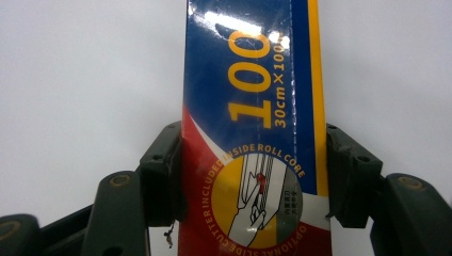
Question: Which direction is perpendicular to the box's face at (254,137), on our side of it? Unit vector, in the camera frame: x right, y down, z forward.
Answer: (-0.01, -0.17, -0.99)

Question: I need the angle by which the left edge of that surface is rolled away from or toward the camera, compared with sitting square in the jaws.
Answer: away from the camera by 1°

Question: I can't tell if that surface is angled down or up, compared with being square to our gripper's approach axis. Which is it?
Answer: up

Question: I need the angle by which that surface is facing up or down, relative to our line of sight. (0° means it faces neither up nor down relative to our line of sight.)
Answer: up by 8°

